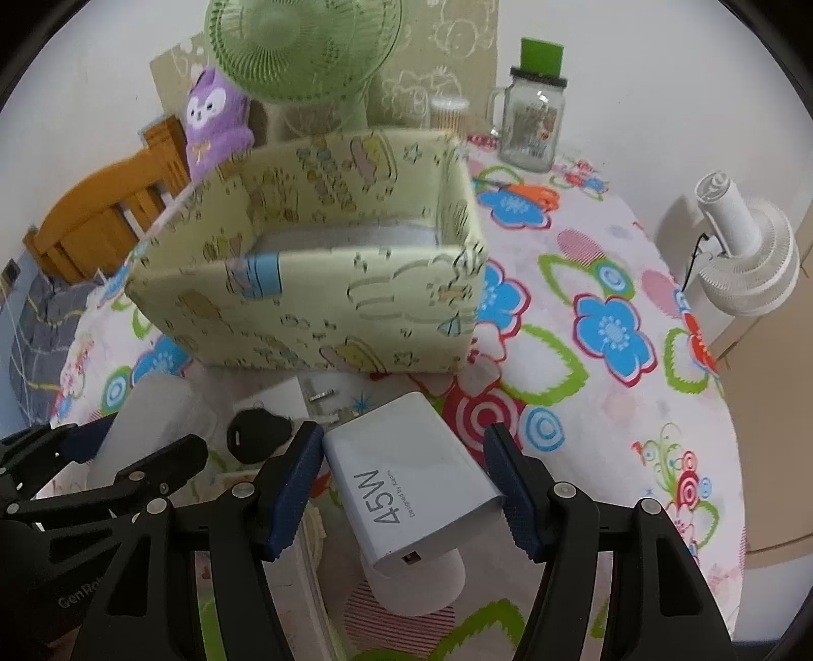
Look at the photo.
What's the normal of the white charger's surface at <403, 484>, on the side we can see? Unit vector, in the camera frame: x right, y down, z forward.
[-0.17, -0.80, -0.57]
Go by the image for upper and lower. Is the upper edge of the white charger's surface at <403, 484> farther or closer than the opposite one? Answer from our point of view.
Farther.
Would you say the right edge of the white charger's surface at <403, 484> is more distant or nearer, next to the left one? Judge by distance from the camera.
Nearer.
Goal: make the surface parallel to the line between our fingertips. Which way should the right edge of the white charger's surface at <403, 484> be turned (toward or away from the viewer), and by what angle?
Turn it 10 deg away from the viewer.
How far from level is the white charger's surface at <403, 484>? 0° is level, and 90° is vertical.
21 deg.
